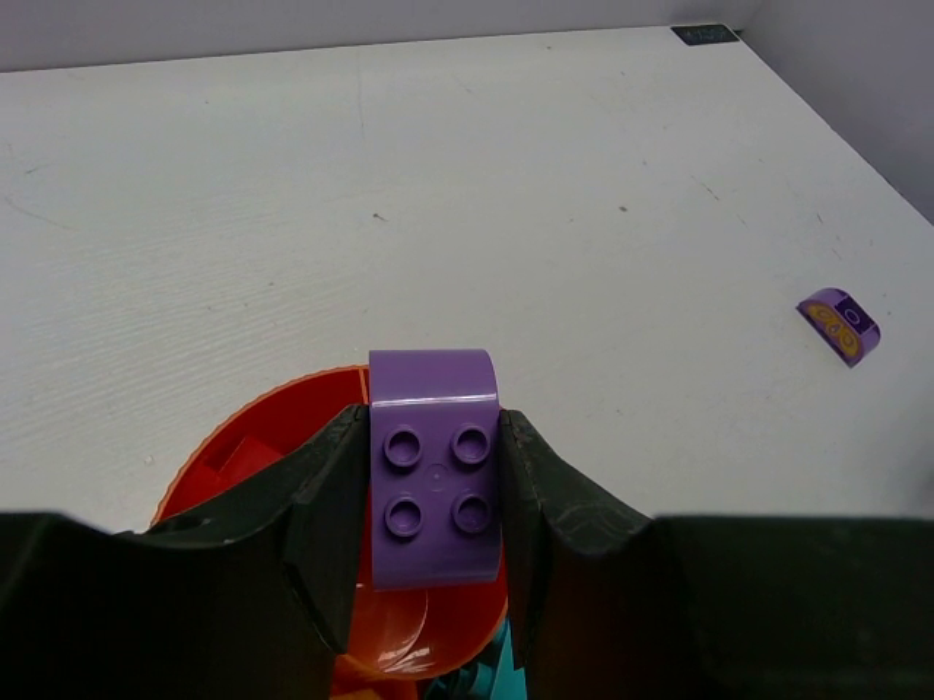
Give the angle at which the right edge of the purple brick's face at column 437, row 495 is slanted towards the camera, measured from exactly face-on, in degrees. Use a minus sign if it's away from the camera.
-4
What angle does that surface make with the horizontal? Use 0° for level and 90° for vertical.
32°
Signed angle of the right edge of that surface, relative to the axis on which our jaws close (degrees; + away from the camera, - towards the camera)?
6
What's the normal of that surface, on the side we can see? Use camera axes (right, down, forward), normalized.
(0.12, -0.01, -0.99)
